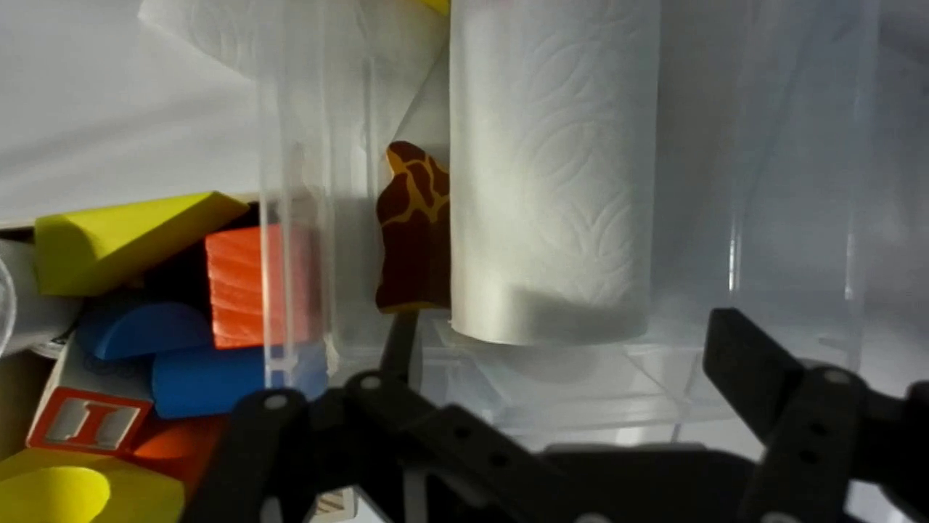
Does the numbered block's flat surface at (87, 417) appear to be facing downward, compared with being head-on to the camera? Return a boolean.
true

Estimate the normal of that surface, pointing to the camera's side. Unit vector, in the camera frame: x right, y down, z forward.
(0.35, 0.54, -0.76)

